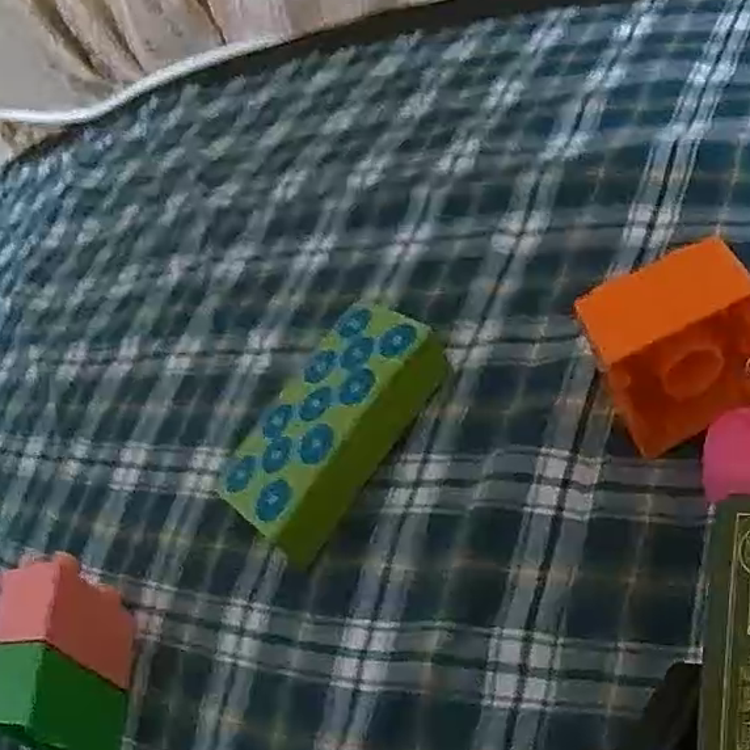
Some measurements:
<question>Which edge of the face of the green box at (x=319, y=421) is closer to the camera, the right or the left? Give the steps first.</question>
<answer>Normal (right, down, forward): [-0.46, -0.62, -0.64]
Result: The right edge.</answer>
